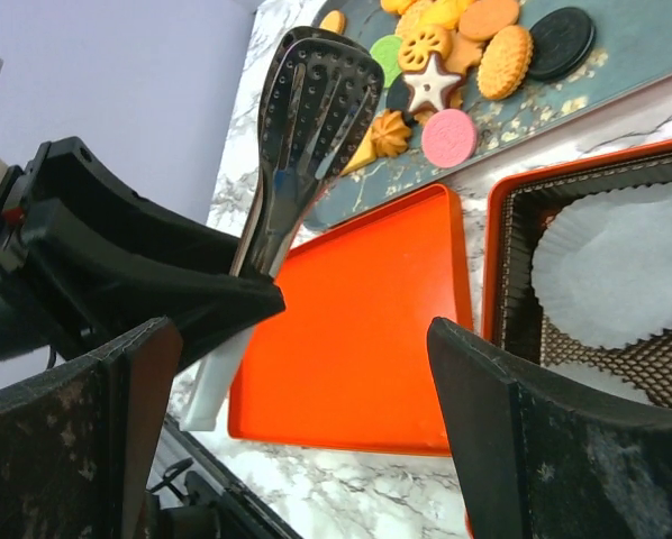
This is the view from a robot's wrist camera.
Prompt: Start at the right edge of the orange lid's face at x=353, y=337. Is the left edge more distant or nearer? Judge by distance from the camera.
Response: More distant.

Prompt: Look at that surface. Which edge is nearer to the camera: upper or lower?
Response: The lower edge.

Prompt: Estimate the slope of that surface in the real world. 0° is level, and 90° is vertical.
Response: 0 degrees.

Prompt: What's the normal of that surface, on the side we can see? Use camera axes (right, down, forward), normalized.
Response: [-0.75, -0.21, -0.63]

